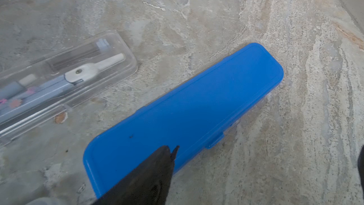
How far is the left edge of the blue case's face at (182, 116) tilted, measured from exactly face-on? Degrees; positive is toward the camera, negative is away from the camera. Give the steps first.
Normal (right, down, forward): x=-0.11, y=-0.39, z=-0.91
Result: -6

